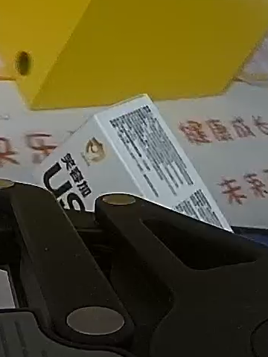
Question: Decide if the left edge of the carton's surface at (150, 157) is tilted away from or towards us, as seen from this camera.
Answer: Towards

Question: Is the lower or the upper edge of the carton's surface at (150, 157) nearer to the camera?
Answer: Lower

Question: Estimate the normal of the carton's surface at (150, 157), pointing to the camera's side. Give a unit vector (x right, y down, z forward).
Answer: (0.62, -0.41, -0.67)

